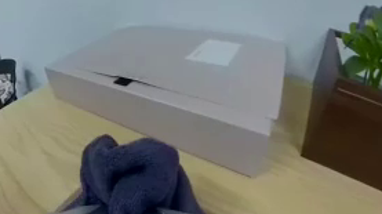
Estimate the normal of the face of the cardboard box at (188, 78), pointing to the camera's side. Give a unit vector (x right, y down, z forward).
x=0.03, y=-0.79, z=-0.61
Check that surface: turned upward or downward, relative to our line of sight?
up
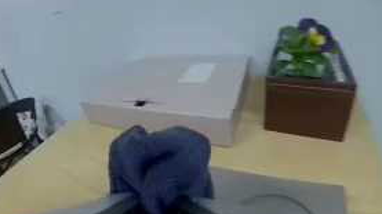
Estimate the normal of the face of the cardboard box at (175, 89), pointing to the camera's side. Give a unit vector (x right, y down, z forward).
x=-0.15, y=-0.82, z=-0.55
